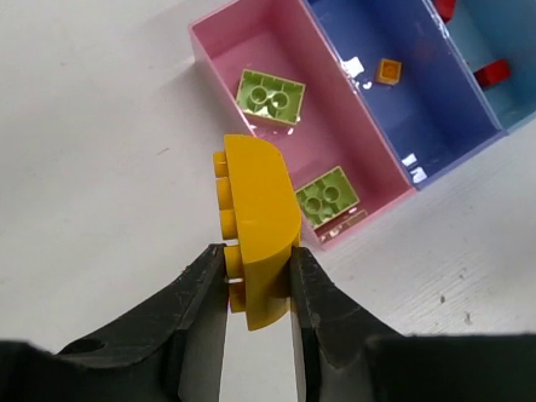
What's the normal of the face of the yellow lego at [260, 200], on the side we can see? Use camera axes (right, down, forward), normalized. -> [0.05, -0.74, -0.68]
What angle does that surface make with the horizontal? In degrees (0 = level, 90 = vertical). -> 46°
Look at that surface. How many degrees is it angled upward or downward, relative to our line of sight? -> up by 47°
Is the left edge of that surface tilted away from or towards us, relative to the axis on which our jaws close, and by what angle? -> towards by 4°
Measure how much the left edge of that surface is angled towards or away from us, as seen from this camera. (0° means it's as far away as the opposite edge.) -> towards by 3°
